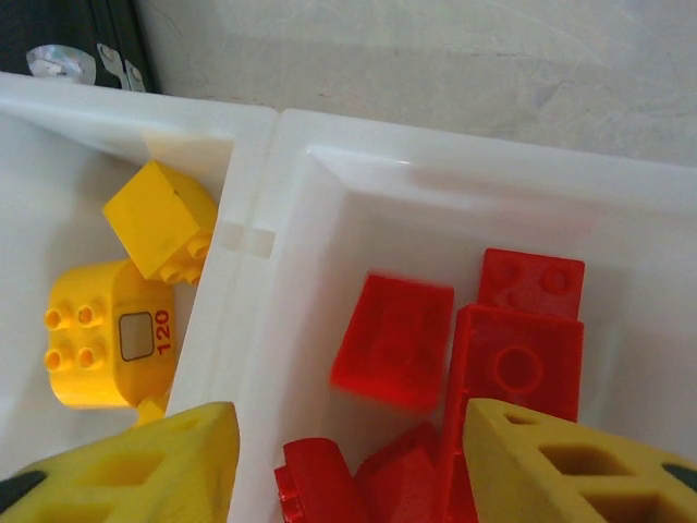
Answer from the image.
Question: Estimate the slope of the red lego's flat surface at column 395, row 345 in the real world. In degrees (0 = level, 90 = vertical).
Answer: 11°

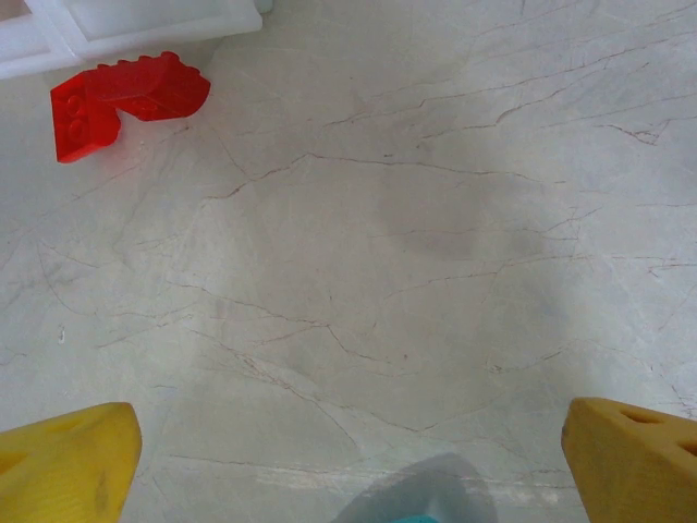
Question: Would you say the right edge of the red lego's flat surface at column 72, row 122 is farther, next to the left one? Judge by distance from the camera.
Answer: No

